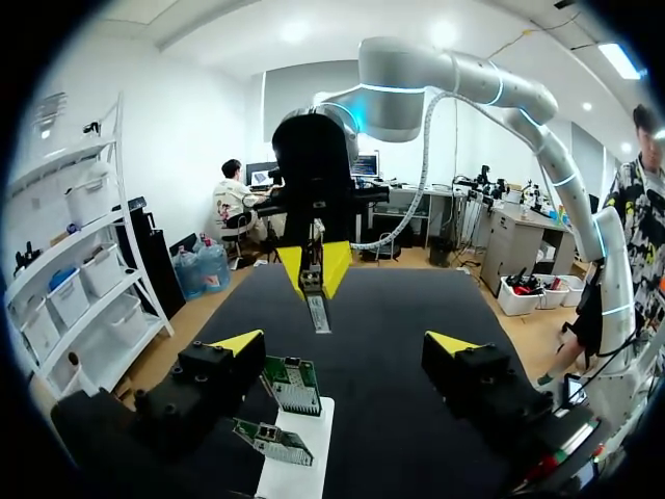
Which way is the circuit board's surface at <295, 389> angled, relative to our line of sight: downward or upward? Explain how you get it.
Normal (right, down, forward): x=-0.08, y=0.38, z=-0.92
Result: Downward.

